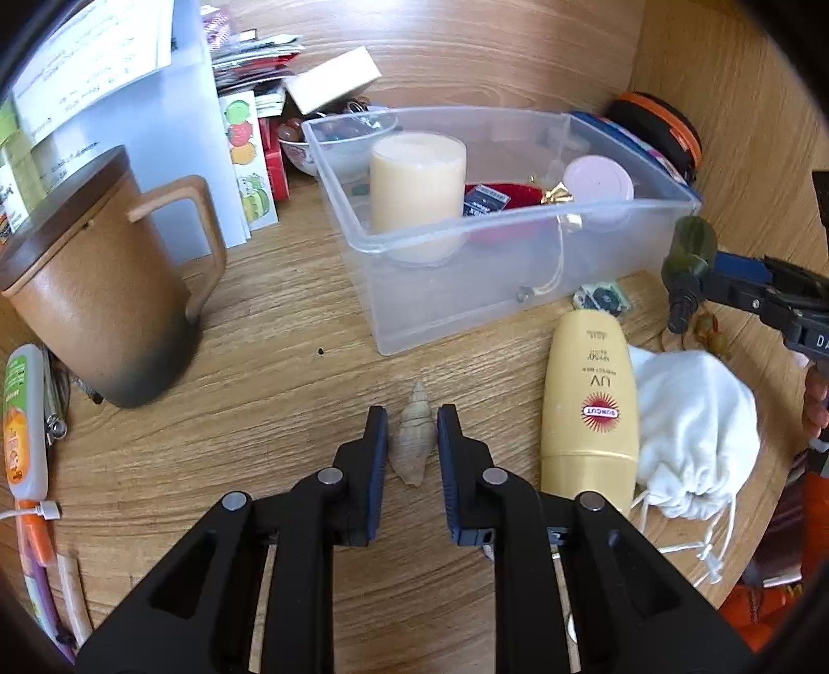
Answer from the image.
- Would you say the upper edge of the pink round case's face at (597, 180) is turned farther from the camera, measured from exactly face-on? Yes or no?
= yes
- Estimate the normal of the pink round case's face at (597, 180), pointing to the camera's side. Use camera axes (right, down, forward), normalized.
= [-0.43, -0.10, -0.90]
